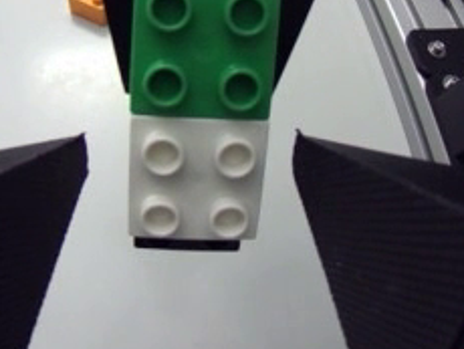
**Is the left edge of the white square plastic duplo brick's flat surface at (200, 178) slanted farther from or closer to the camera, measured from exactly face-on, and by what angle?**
5° closer.

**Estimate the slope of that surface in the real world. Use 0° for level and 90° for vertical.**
42°.

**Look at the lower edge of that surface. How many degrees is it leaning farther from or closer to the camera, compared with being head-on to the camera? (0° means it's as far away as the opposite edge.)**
21° farther.

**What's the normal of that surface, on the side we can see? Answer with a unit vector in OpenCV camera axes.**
(0.15, 0.35, -0.92)

